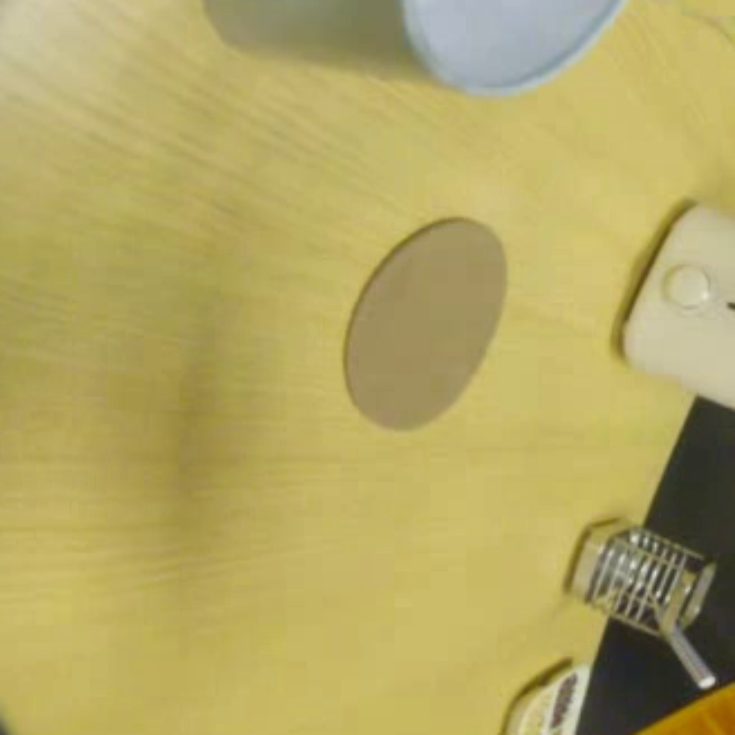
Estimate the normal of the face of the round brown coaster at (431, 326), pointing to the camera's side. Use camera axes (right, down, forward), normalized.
[0.66, 0.35, -0.66]
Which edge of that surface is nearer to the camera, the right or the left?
the left edge
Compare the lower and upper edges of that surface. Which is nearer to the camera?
the upper edge
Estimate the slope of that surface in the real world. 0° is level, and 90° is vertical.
1°
